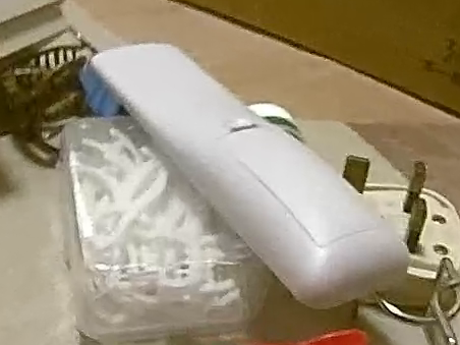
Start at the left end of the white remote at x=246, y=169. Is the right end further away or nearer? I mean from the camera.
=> nearer
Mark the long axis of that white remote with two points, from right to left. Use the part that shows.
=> x=381, y=300 and x=109, y=40
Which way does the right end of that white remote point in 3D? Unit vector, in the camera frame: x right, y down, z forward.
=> [0.52, 0.51, -0.69]
